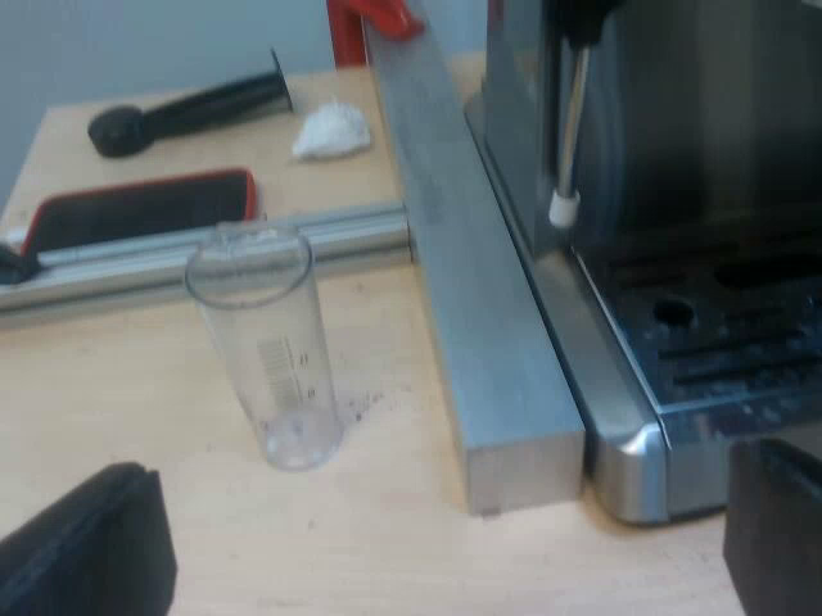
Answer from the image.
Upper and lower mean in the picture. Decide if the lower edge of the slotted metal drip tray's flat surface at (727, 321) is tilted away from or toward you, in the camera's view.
Toward

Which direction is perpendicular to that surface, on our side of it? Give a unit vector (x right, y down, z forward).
[-0.08, -0.74, -0.67]

